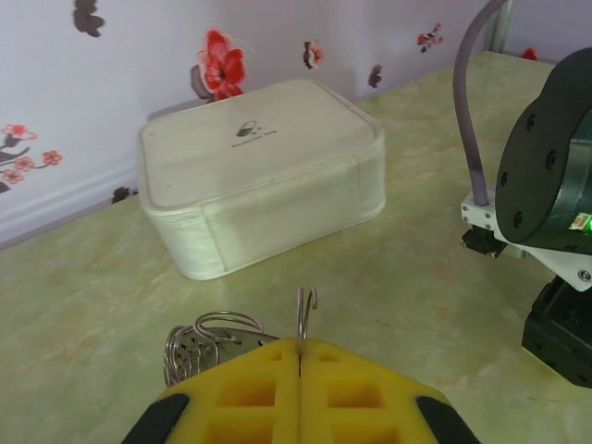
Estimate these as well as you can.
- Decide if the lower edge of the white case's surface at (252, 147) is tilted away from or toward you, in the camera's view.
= Toward me
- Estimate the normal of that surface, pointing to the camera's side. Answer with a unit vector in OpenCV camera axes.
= [-0.14, -0.74, -0.66]
